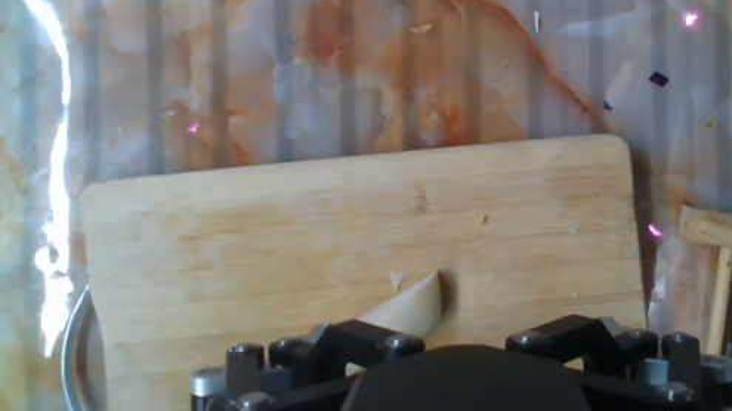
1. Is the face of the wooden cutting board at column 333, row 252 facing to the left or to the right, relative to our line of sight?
left
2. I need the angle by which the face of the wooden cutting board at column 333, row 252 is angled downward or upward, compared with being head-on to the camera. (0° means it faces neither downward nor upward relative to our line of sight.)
down by 9 degrees
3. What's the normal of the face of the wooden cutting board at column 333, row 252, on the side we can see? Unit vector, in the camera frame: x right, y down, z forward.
[-0.15, 0.09, -0.98]
